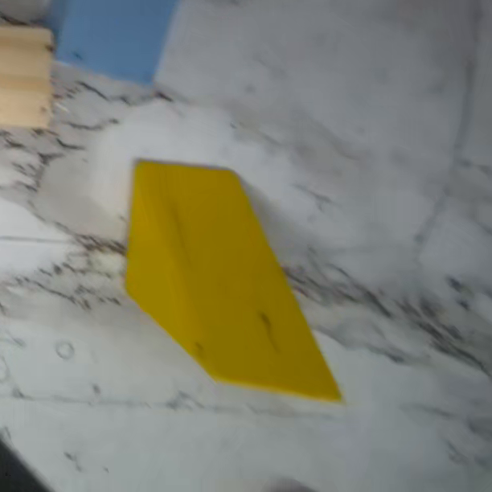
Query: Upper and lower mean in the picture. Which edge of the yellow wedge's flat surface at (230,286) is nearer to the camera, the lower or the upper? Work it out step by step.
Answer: Normal (right, down, forward): [0.49, -0.44, -0.76]
Result: The lower edge.
